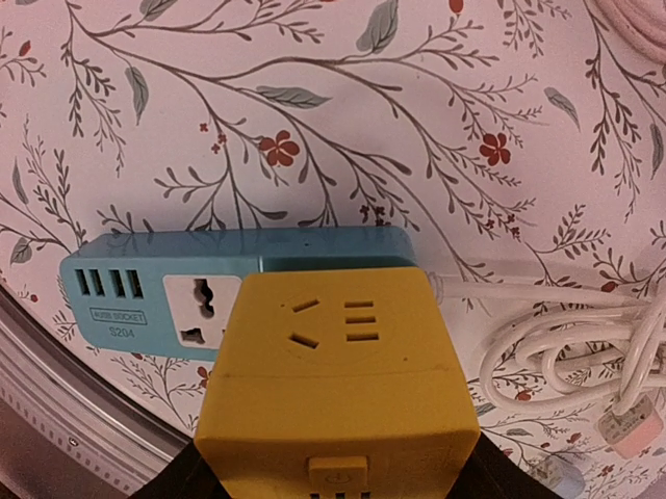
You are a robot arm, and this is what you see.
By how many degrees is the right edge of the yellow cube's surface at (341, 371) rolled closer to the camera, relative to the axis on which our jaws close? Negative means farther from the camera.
0
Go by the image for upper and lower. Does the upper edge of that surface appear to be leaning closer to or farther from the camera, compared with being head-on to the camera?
farther from the camera
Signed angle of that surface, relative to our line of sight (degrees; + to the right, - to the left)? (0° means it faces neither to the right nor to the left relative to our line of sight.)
-1
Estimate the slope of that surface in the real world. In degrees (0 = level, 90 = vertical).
80°
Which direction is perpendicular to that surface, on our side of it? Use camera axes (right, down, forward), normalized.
[-0.02, -0.86, -0.51]
